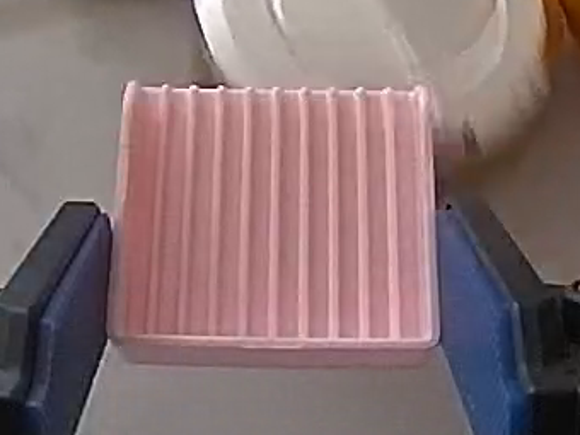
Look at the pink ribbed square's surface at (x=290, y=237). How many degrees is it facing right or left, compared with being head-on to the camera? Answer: 0 deg
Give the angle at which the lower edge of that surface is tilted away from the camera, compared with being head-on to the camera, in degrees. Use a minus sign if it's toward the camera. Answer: -16
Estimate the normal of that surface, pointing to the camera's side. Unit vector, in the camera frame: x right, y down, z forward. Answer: (0.01, -0.30, -0.95)
